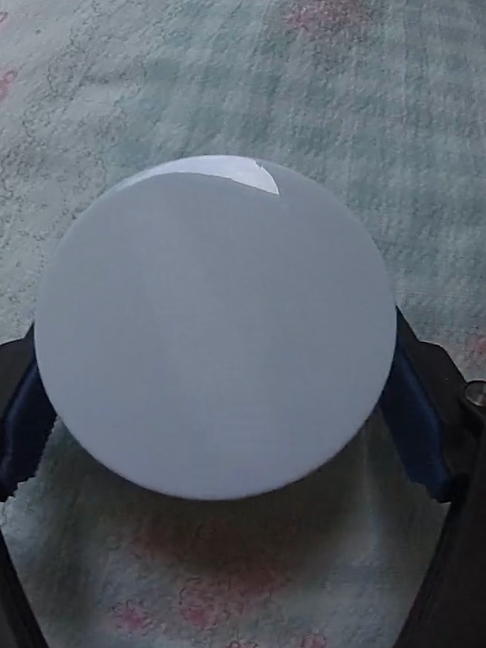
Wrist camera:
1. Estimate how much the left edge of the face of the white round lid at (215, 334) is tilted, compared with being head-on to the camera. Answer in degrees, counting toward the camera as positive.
-4
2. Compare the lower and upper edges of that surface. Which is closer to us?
the lower edge
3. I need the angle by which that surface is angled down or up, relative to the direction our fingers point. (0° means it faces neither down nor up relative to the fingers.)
44° up
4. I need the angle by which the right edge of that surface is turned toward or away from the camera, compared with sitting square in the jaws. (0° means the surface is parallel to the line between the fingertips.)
4° toward the camera
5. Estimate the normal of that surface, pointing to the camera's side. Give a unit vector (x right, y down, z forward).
[-0.01, -0.20, -0.98]
